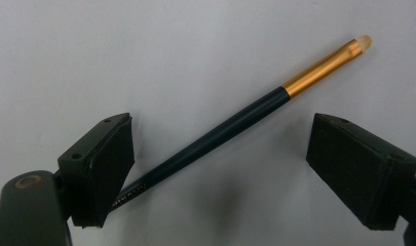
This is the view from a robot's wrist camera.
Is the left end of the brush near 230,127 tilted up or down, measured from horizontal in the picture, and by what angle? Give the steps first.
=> Ends: left 110,205; right 369,38
Result: 33° down
